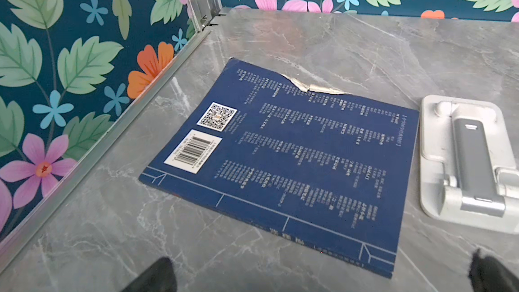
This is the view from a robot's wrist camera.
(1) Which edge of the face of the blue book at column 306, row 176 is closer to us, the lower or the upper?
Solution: The lower edge.
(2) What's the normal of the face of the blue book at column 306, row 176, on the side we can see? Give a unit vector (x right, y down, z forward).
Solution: (-0.19, -0.64, -0.74)
